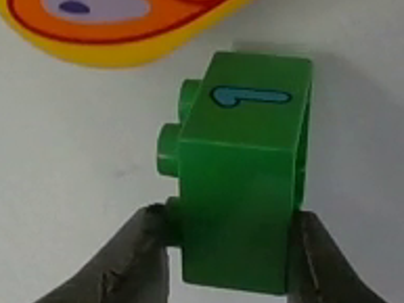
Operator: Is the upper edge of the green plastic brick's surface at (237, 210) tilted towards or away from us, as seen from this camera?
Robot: towards
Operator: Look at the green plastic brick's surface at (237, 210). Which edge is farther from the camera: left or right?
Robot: left
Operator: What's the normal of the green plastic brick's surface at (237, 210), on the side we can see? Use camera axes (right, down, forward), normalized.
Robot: (-0.22, 0.54, -0.82)
